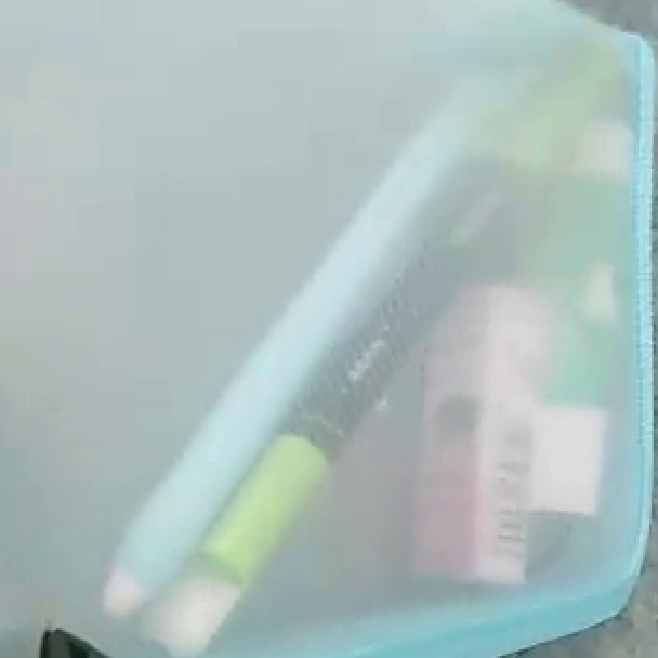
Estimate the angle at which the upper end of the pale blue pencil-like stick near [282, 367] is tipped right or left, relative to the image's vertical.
36° right

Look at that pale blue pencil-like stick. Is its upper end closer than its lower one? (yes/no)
no

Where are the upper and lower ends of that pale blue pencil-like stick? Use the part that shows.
[489, 80] and [107, 609]

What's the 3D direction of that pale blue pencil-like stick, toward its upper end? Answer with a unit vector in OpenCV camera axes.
(0.51, -0.75, 0.43)

